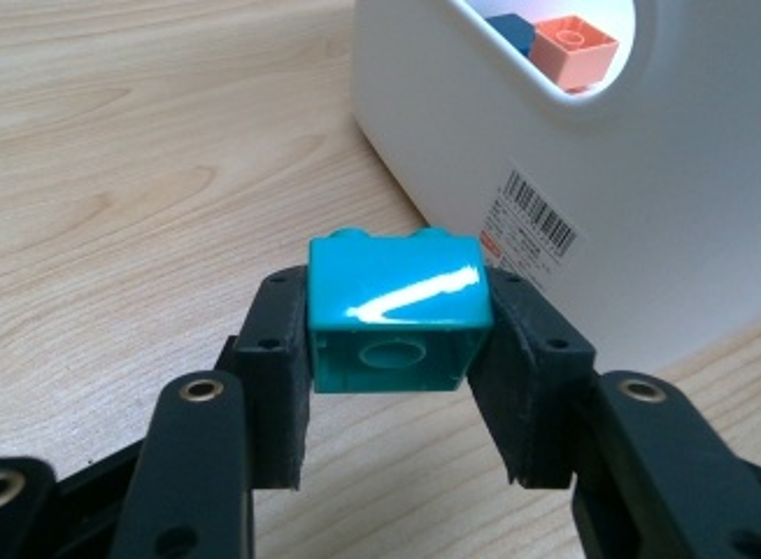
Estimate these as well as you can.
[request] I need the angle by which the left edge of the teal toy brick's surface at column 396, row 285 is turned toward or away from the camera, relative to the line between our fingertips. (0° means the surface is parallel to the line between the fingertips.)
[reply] 0°
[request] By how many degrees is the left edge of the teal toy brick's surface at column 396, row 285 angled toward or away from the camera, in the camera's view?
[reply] 7° toward the camera
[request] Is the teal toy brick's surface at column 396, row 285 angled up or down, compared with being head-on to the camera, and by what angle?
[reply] 29° up
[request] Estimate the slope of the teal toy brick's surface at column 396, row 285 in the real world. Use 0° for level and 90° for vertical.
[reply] 6°
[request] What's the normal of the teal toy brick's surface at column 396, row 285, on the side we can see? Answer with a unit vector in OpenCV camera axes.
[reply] x=0.08, y=-0.49, z=-0.87
